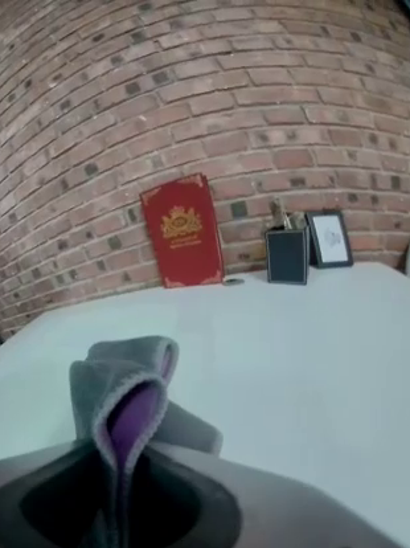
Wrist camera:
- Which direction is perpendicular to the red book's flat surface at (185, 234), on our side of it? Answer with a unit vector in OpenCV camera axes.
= (-0.18, 0.28, -0.94)
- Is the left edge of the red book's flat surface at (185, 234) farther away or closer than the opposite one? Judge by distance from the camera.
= farther away
